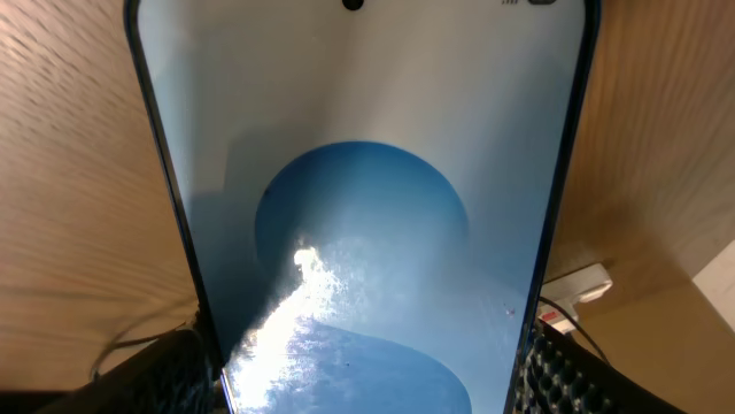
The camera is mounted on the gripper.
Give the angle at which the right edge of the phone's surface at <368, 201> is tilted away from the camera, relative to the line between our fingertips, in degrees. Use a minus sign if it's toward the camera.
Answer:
-1
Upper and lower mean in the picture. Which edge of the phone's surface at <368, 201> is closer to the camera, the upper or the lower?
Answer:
upper
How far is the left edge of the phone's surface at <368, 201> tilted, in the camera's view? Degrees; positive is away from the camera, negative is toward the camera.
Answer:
2
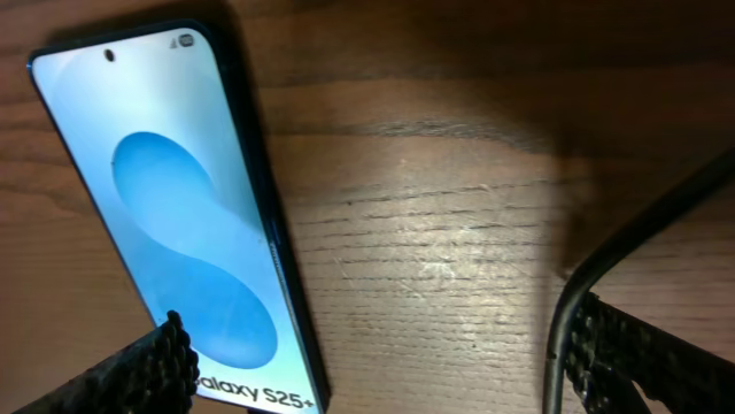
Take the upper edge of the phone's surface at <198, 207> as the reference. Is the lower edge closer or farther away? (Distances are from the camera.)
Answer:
farther away
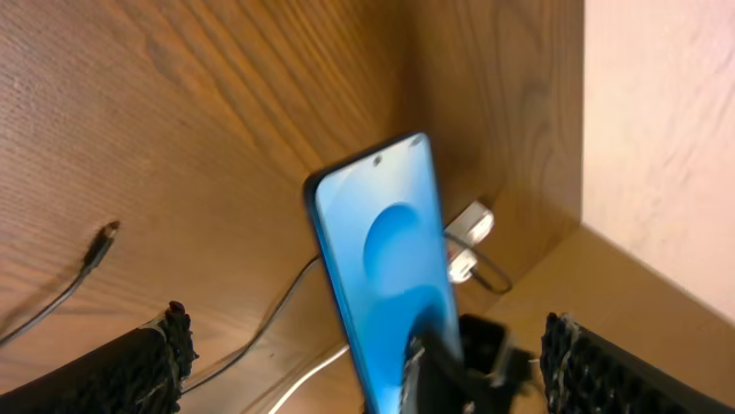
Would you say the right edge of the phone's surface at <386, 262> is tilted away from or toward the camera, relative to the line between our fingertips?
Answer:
away
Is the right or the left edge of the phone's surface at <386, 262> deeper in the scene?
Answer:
right
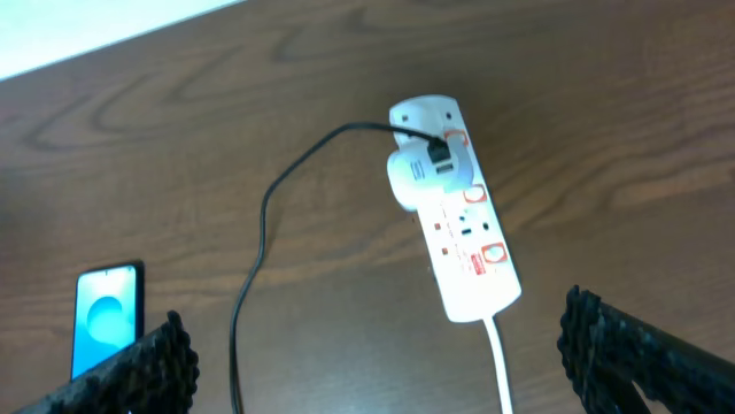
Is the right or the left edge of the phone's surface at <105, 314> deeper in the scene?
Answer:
left
